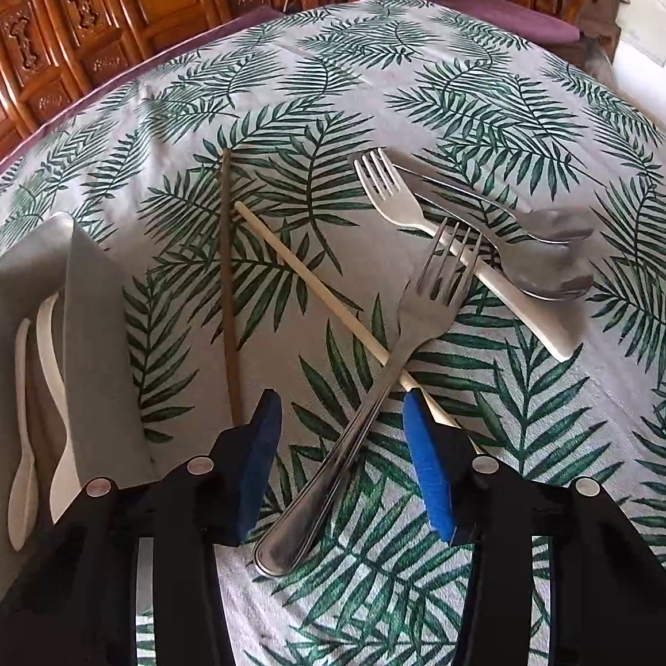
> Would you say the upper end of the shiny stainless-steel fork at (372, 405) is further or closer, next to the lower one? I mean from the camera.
further
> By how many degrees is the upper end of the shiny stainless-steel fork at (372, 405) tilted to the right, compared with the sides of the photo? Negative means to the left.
30
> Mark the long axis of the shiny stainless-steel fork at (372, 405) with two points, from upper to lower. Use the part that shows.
(466, 227) and (264, 574)
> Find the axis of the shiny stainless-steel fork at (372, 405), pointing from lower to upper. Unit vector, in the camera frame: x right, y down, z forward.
(0.52, -0.81, 0.28)
